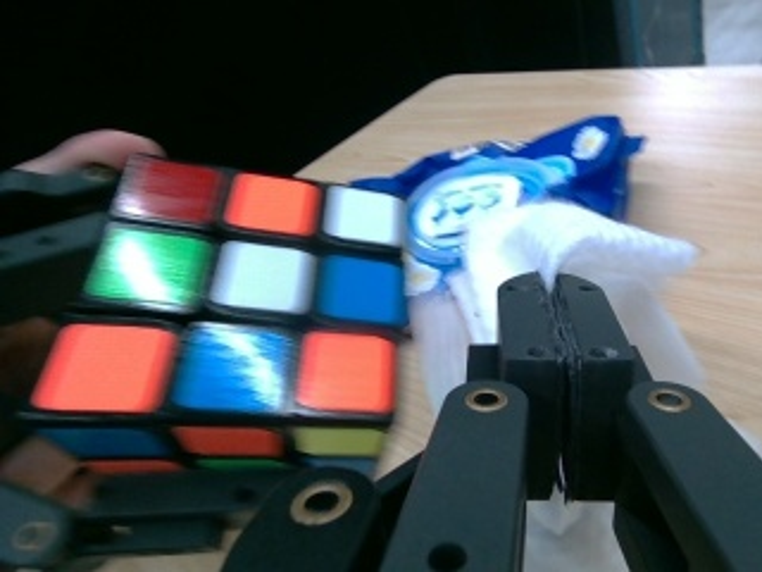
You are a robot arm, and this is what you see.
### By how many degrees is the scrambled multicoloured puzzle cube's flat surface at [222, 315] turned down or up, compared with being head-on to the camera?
Up by 27°.

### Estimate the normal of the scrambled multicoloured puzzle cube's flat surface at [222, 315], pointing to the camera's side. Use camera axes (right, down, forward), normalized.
[0.16, -0.50, -0.85]

